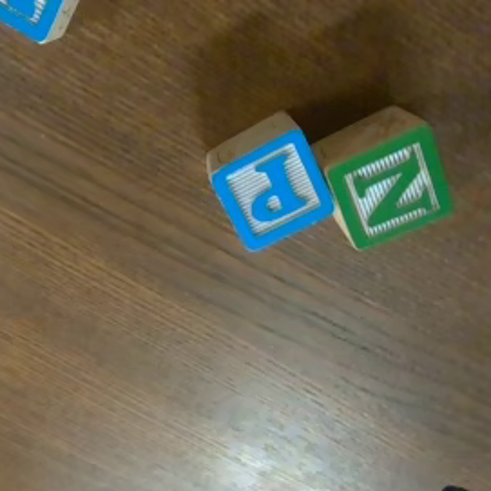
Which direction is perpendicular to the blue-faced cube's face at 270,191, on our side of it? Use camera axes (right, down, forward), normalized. x=0.08, y=0.37, z=-0.93
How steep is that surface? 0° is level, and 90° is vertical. 1°.
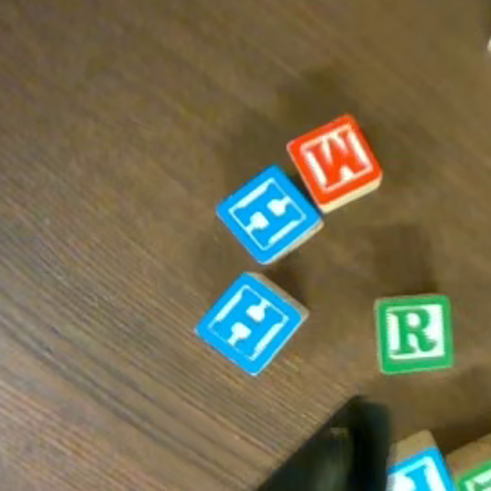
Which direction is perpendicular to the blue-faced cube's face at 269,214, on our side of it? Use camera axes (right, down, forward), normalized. x=-0.18, y=-0.05, z=-0.98
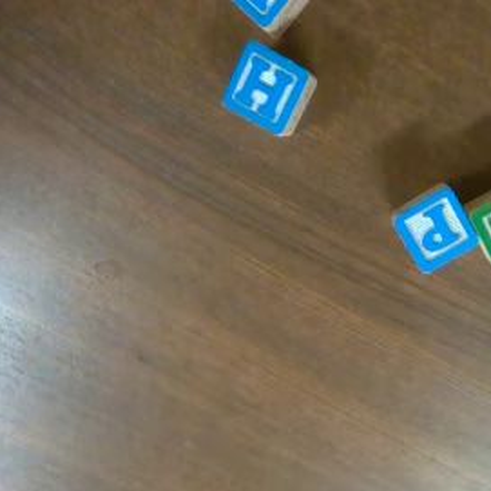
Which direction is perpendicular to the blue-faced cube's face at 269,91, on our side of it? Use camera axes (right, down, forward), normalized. x=-0.23, y=0.17, z=-0.96
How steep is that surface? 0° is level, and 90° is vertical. 1°.
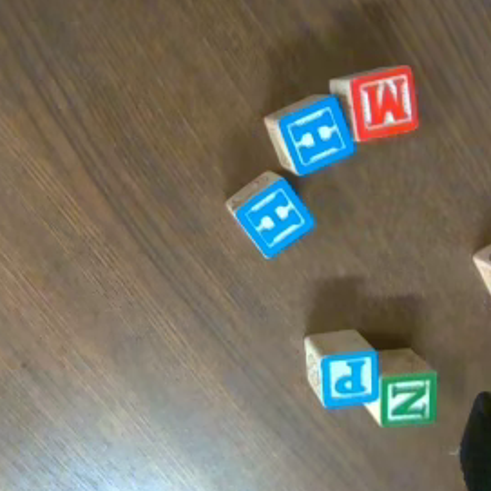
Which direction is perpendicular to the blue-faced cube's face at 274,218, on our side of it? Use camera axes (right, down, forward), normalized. x=0.19, y=0.24, z=-0.95
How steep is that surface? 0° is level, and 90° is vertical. 1°.
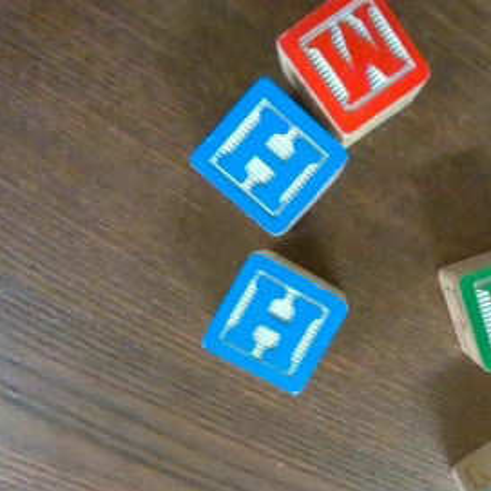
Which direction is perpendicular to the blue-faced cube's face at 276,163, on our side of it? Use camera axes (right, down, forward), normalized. x=-0.12, y=0.02, z=-0.99
